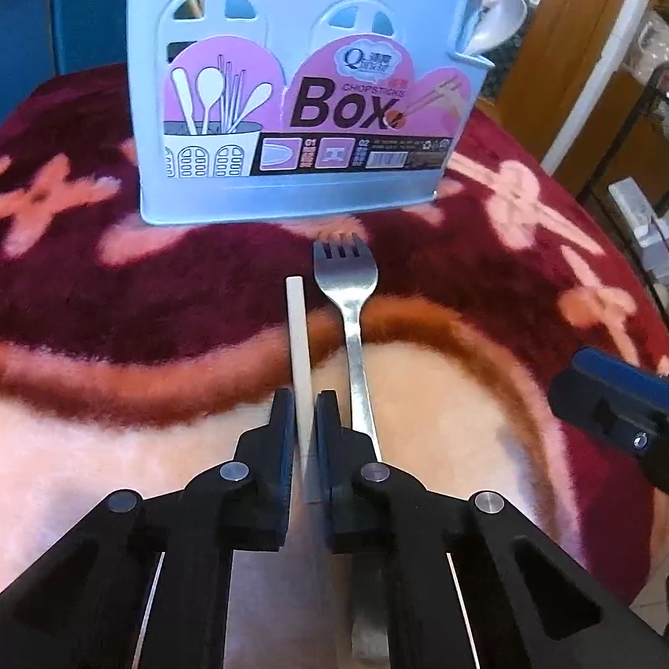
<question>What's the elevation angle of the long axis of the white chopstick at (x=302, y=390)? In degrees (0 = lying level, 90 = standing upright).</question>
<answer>2 degrees</answer>
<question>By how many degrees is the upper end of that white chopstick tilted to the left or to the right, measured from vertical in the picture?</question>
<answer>left by 4 degrees</answer>
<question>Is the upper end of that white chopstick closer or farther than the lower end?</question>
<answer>farther</answer>
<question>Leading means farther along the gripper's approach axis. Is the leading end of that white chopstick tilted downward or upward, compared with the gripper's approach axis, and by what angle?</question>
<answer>up by 40 degrees</answer>
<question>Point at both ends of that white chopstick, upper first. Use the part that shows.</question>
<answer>(x=294, y=276) and (x=311, y=503)</answer>
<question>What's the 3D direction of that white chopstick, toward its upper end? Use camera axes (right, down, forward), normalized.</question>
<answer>(-0.11, -0.86, 0.49)</answer>
